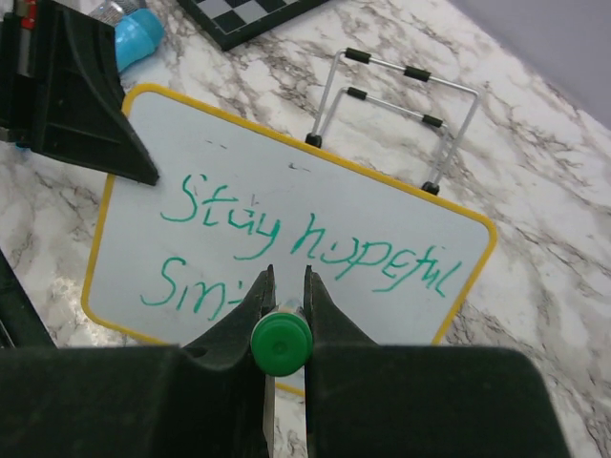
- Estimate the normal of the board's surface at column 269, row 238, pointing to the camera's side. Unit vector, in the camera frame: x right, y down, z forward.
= (-0.04, 0.30, -0.95)
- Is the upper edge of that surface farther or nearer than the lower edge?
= nearer
